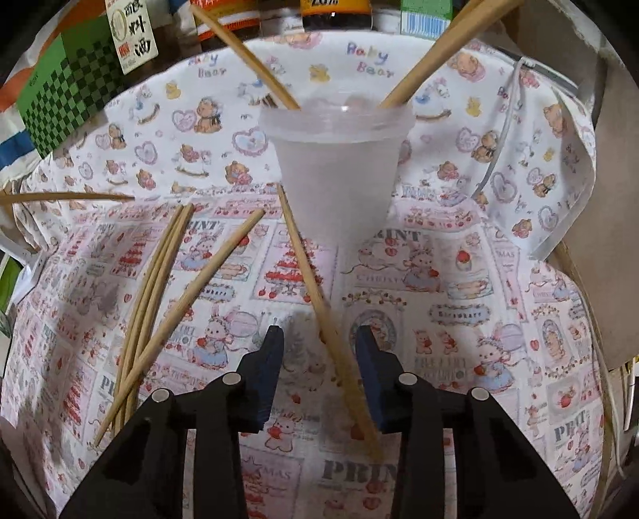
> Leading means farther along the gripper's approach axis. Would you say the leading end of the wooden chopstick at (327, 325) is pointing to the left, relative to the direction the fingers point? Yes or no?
Yes
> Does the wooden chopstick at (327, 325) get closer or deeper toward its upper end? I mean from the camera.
Deeper
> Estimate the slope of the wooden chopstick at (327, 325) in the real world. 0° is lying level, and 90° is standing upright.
1°
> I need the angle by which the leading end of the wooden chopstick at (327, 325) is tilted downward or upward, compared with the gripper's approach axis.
Up by 39°
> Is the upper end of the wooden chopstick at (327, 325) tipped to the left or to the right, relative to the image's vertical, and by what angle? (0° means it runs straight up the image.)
Left by 21°
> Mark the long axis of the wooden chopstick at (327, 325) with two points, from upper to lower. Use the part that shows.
(276, 185) and (381, 461)
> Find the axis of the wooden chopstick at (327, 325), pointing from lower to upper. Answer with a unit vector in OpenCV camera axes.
(-0.31, -0.75, 0.59)
